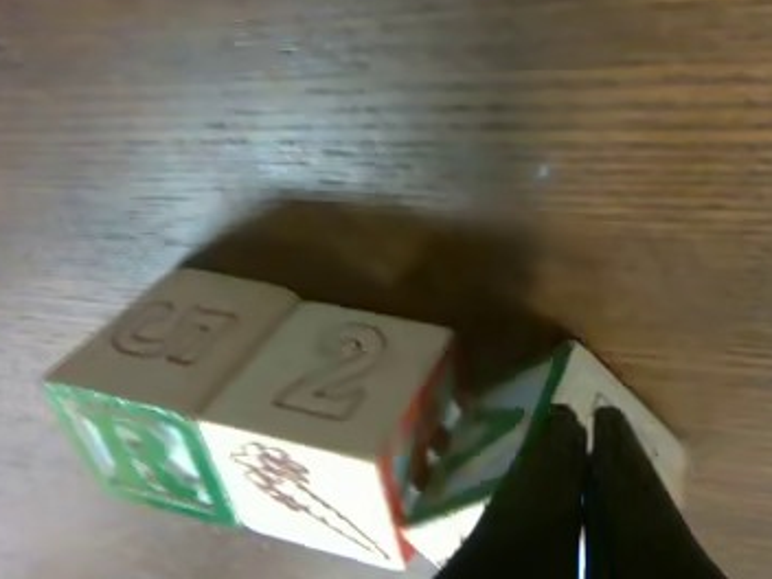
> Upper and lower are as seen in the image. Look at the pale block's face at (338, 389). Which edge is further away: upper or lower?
the upper edge
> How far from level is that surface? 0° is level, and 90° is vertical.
87 degrees
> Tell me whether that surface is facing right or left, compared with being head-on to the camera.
left
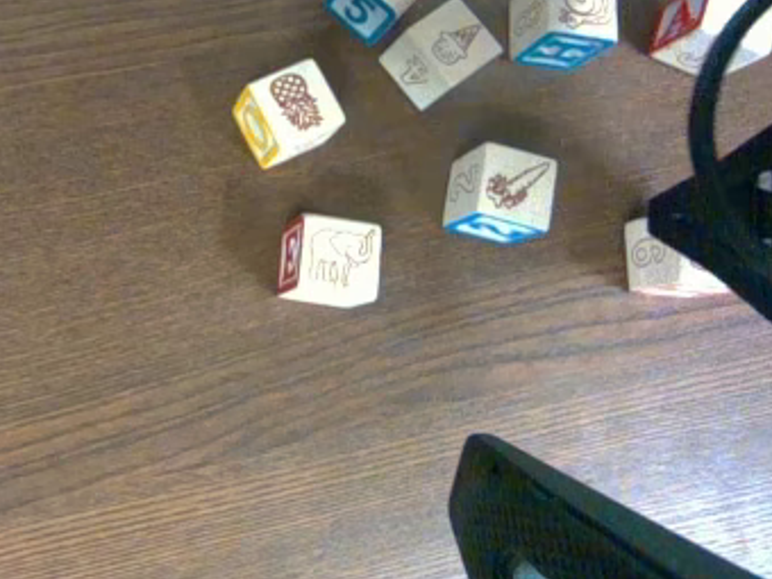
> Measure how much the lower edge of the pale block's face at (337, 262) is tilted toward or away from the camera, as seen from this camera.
toward the camera by 11 degrees
